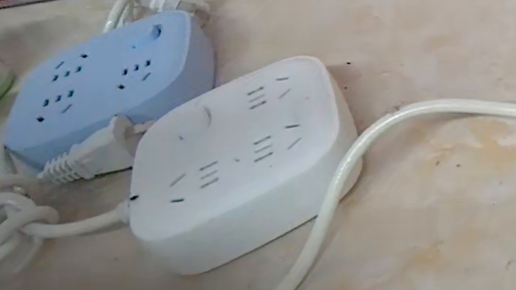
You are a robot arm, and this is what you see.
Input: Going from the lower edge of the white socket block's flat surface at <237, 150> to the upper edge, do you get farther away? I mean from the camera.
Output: yes
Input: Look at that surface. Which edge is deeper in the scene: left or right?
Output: left
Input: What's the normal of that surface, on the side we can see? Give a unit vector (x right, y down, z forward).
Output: x=-0.48, y=-0.68, z=-0.55
